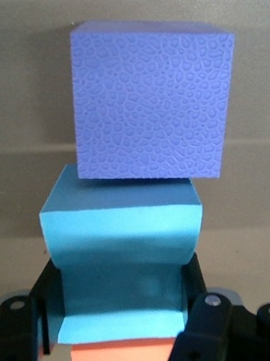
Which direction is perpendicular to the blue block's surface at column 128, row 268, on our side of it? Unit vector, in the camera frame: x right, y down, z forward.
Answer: [0.01, 0.44, -0.90]
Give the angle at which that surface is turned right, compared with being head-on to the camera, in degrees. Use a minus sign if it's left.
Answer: 0
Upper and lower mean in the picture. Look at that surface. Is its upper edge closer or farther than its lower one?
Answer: closer
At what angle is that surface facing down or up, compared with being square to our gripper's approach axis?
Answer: 13 degrees down
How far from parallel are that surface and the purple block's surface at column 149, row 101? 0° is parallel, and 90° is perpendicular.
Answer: 2 degrees
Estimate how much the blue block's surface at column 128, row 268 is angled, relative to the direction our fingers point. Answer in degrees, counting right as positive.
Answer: 2
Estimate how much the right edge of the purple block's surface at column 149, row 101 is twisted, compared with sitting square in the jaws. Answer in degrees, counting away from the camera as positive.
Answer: 0
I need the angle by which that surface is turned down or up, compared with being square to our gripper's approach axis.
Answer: 14 degrees down
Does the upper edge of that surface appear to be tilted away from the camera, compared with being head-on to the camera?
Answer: no
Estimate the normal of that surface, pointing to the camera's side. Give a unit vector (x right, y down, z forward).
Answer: [-0.02, 0.45, -0.89]
